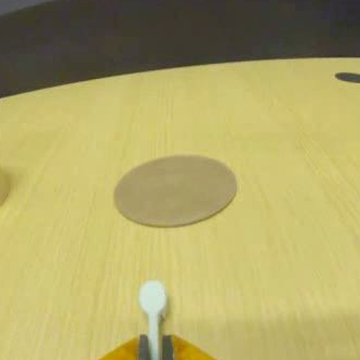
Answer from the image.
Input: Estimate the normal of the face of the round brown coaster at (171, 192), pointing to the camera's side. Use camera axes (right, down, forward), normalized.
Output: [-0.12, -0.83, -0.55]
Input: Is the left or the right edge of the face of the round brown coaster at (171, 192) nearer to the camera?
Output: Right.
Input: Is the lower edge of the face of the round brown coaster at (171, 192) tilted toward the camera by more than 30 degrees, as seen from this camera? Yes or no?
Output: Yes.
